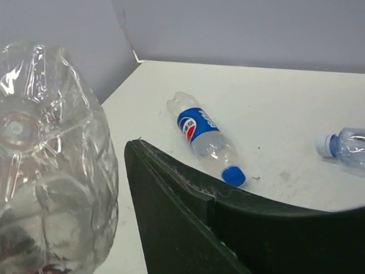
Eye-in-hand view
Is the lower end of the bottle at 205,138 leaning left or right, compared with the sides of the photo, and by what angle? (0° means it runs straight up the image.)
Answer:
Right by 36 degrees.
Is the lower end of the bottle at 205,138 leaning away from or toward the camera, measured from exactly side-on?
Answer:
Toward.
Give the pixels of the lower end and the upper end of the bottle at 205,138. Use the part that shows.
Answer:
239,186 and 173,94
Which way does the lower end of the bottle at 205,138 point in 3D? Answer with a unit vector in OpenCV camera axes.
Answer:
[0.41, 0.68, -0.61]
